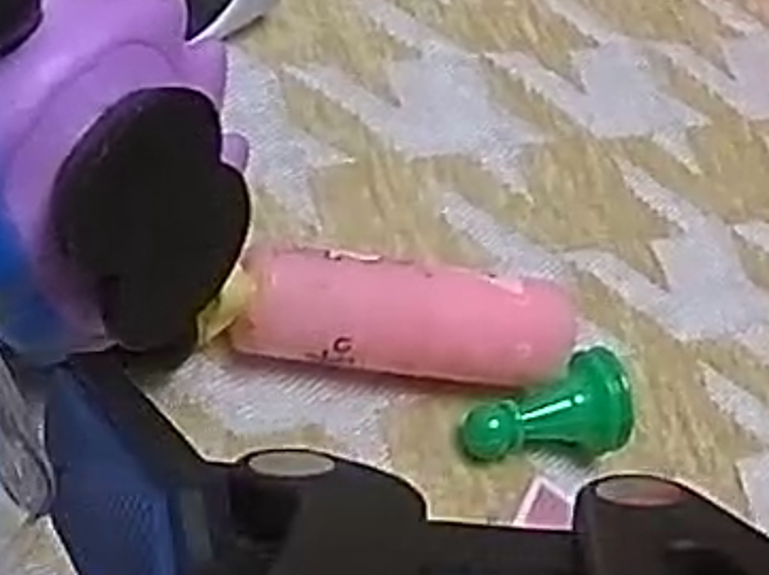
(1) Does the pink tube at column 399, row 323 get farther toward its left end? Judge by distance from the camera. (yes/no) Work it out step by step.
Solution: Ends: left column 217, row 293; right column 579, row 350
Axis, right to left (right, down, forward): x=-0.89, y=-0.16, z=-0.43
Result: no
